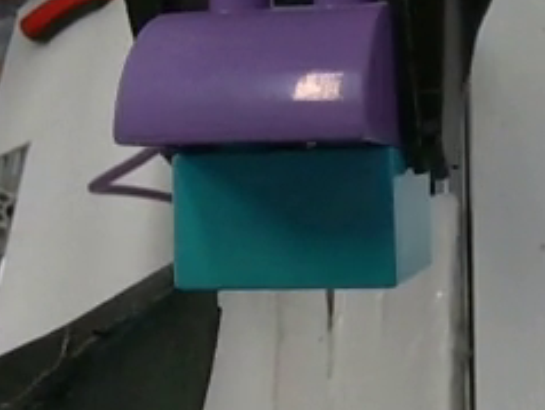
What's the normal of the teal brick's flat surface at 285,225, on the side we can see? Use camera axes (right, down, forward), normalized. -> (-0.16, 0.16, -0.97)
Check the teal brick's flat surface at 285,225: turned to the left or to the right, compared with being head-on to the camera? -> Left
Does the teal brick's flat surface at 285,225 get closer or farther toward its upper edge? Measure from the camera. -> Closer
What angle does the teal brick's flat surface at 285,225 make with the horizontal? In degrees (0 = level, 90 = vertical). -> 48 deg
